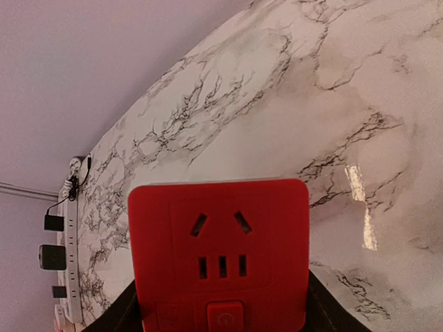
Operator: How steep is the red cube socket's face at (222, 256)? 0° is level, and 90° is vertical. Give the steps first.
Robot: Normal (right, down, forward): [0.06, -0.07, -1.00]
Up: [-0.67, -0.18, -0.72]
Result: 47°.
